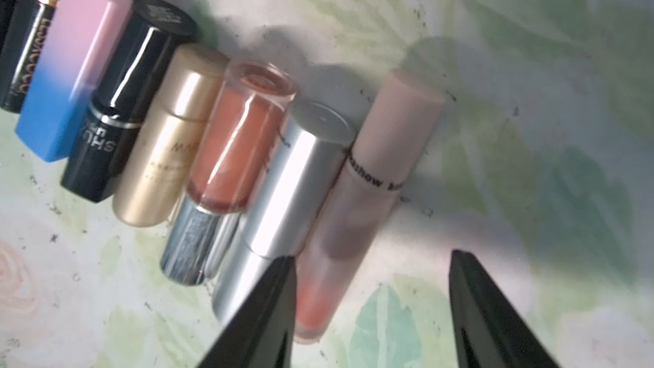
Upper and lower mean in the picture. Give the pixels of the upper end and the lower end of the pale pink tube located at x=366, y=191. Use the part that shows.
x=428, y=72 and x=291, y=337
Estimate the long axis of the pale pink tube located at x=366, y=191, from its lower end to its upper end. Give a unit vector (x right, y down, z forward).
x=0.41, y=-0.78, z=-0.48
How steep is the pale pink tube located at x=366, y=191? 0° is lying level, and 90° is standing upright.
4°
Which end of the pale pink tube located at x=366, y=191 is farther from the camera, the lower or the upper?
lower
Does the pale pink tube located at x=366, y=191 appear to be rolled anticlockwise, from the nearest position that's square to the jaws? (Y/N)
N
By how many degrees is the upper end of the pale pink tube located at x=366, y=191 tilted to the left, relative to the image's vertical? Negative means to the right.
-27
